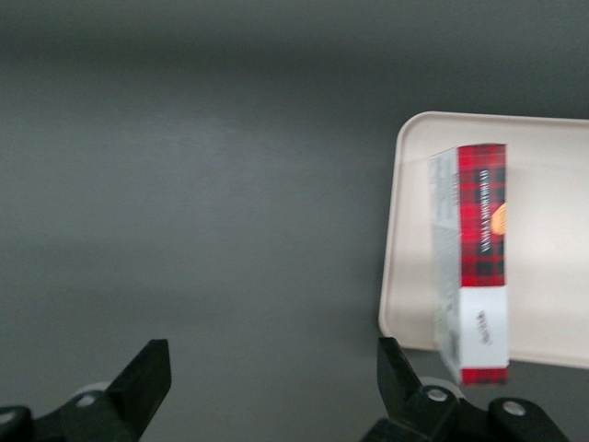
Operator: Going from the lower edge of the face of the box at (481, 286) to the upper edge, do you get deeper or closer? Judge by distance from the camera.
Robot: Closer.
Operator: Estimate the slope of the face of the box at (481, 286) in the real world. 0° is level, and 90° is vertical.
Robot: 5 degrees.
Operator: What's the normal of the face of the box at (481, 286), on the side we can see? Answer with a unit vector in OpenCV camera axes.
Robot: [-0.19, 0.11, -0.98]
